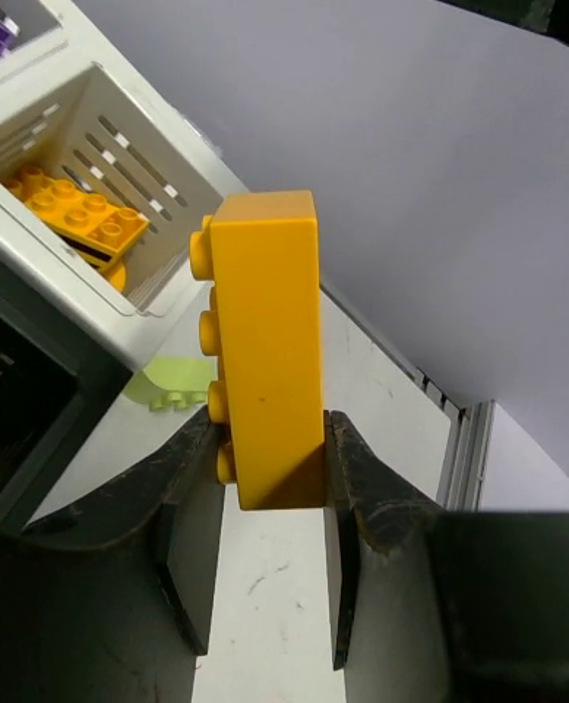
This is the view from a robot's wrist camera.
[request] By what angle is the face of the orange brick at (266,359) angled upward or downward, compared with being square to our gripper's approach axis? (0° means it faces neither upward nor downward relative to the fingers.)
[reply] Up by 27 degrees
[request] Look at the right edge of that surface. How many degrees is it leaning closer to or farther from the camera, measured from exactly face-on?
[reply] Closer by 1 degree
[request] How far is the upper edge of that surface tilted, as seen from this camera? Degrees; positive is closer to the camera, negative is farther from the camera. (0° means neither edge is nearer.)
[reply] 24
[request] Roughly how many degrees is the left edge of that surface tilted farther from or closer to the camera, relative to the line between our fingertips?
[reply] Closer by 2 degrees
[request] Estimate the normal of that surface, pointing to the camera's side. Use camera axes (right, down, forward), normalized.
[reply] x=0.01, y=0.39, z=-0.92
